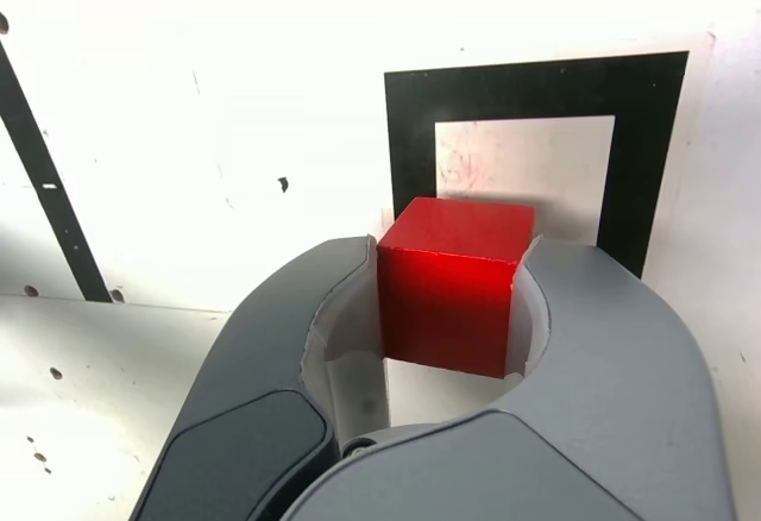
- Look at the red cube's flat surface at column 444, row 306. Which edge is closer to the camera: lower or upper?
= Upper.
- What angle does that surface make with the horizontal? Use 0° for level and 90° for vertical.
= 10 deg.
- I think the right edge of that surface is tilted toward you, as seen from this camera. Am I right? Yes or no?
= Yes.
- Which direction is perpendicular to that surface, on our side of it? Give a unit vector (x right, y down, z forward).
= (-0.35, 0.31, -0.88)
